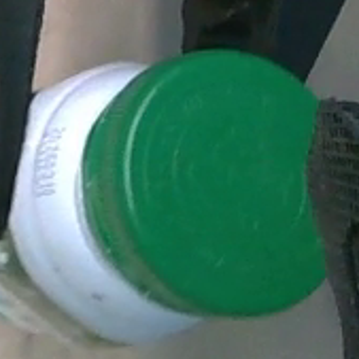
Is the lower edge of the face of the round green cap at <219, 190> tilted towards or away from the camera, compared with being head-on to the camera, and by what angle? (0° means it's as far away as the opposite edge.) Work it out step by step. Normal (right, down, forward): (0.36, 0.04, -0.93)
Result: Away from the camera by 3 deg
